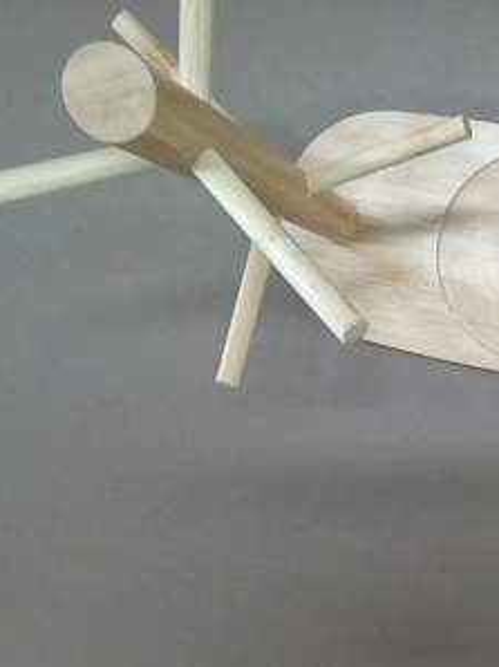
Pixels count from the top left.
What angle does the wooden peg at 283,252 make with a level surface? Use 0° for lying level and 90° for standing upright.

21°

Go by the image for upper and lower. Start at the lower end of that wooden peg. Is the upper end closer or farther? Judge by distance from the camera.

Farther

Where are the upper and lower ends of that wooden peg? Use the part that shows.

199,156 and 359,338

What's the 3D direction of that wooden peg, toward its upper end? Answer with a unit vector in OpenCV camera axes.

[-0.54, -0.66, 0.52]

